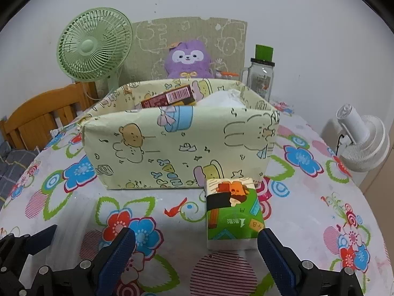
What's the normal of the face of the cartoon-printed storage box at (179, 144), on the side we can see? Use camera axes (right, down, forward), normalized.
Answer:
[0.06, 0.59, -0.80]
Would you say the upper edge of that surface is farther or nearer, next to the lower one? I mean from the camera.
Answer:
Nearer
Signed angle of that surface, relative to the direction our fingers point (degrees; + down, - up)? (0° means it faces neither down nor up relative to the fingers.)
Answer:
34
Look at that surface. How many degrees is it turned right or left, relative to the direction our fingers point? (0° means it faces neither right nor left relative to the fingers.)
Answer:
4 deg right
